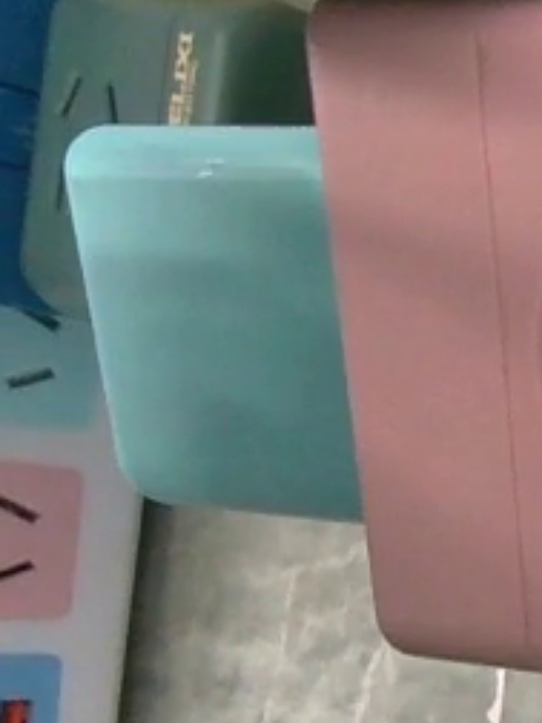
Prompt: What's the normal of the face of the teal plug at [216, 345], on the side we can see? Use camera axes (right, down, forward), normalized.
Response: (-0.68, 0.12, -0.73)

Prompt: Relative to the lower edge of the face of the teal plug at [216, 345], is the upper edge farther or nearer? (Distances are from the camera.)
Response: nearer

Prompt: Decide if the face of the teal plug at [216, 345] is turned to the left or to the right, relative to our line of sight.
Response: left

